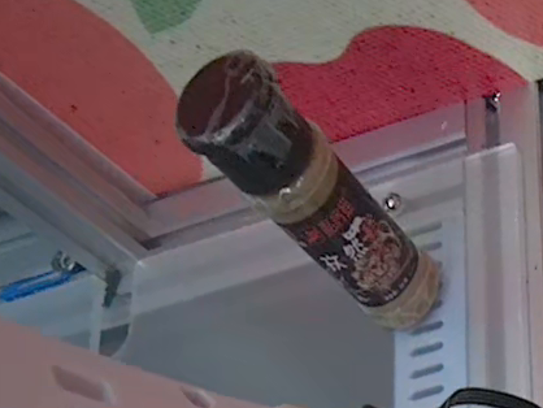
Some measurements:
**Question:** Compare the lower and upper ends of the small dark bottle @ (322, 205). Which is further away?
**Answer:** lower

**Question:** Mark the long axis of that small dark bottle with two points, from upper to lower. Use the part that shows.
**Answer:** (198, 71) and (427, 317)

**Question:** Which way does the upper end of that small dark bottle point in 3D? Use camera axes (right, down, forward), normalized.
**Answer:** x=-0.62, y=-0.60, z=-0.51

